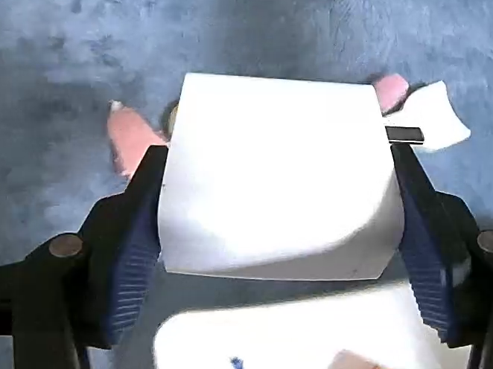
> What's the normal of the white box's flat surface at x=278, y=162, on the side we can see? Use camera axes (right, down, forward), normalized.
[0.01, -0.51, -0.86]
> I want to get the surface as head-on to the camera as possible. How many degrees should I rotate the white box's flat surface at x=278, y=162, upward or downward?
Turn it 33° down.
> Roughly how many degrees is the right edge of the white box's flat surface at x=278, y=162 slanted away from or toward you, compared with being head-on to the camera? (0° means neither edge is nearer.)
4° away.
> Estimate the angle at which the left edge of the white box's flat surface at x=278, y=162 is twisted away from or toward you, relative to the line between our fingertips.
2° toward.
